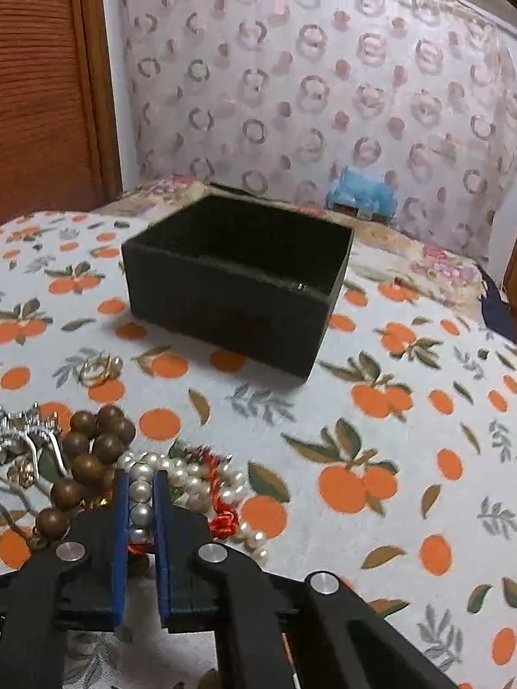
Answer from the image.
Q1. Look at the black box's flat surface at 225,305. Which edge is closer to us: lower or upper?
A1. The upper edge

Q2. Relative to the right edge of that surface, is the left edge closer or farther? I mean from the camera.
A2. Farther

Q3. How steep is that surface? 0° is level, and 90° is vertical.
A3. 89 degrees

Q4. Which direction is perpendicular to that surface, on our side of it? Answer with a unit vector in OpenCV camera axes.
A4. x=-0.36, y=0.58, z=-0.73

